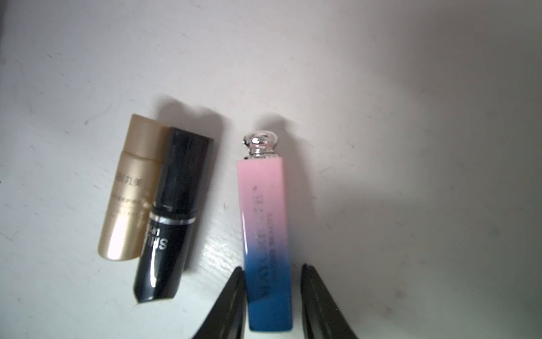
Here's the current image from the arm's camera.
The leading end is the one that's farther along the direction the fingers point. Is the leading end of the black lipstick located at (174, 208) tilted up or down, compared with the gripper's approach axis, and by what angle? 66 degrees up
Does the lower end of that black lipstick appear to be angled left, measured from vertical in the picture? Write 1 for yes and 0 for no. 1
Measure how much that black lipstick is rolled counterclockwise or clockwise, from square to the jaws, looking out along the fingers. 16 degrees clockwise
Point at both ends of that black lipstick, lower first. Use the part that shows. (153, 301) and (191, 132)
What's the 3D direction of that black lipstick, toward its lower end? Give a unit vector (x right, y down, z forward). [-0.26, 0.96, 0.06]
